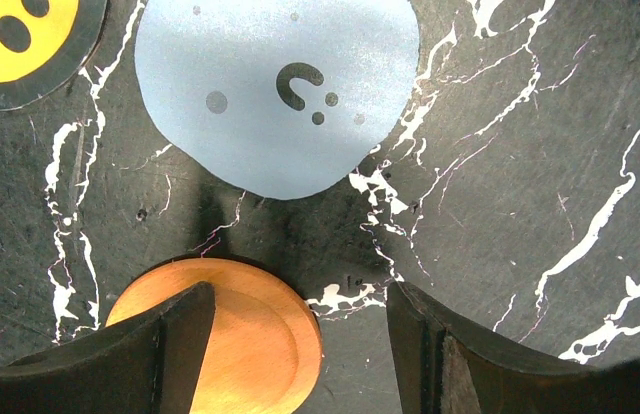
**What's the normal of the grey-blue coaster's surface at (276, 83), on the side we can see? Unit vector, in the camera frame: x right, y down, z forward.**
x=0.06, y=0.31, z=-0.95

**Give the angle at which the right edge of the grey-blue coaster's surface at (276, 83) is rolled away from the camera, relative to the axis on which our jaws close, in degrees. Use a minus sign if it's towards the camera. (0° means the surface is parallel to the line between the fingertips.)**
2

